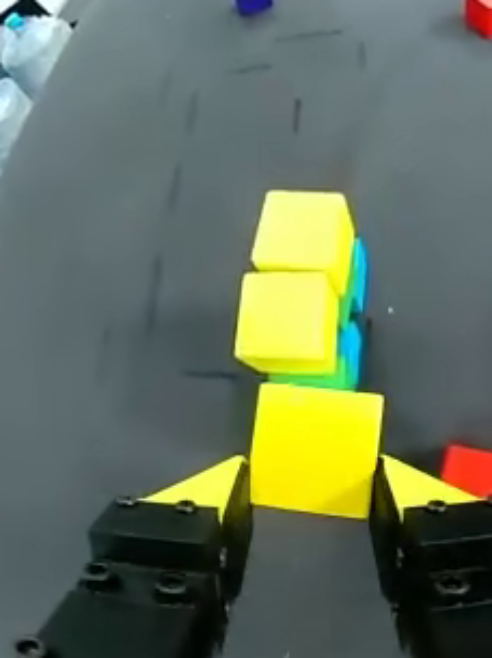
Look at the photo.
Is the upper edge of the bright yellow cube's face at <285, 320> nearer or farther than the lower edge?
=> farther
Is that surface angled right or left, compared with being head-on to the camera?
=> left
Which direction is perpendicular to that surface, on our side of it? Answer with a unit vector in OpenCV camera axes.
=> [-0.29, -0.27, -0.92]
